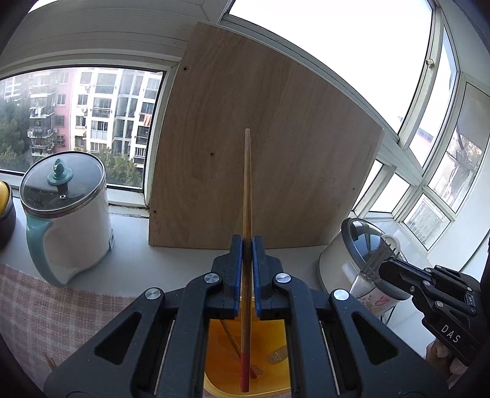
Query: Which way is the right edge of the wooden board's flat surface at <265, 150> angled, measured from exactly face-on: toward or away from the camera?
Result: away
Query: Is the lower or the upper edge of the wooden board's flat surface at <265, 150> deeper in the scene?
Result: lower
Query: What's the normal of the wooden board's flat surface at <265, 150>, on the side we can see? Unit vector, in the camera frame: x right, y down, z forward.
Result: x=0.34, y=0.49, z=-0.80
